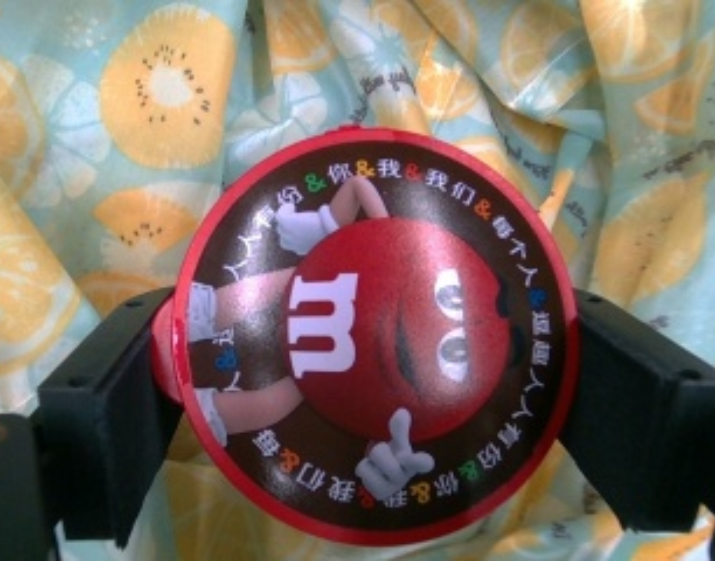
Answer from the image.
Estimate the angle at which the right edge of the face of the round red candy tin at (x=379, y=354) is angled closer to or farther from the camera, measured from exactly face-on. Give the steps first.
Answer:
Normal (right, down, forward): [0.14, -0.02, -0.99]
Result: 11° farther from the camera
